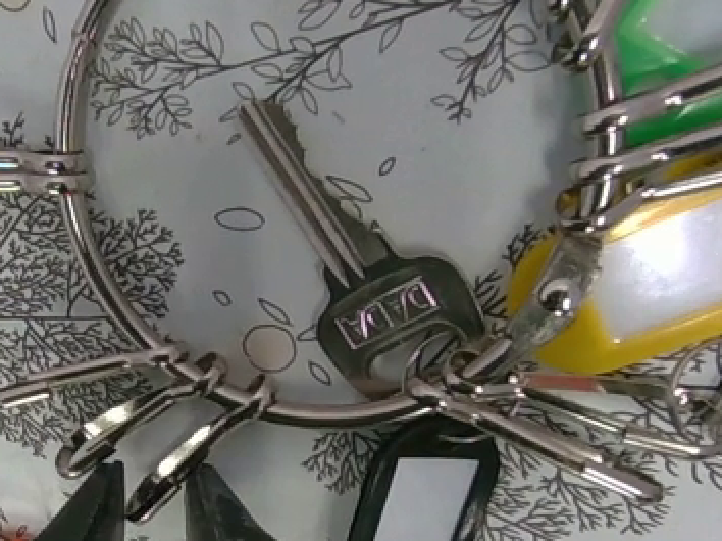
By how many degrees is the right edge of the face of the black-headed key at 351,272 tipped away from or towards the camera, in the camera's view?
towards the camera by 11 deg
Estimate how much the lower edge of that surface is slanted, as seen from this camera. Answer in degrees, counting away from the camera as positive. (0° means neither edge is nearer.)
16
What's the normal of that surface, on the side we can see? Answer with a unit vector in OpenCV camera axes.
x=-0.17, y=0.27, z=-0.95
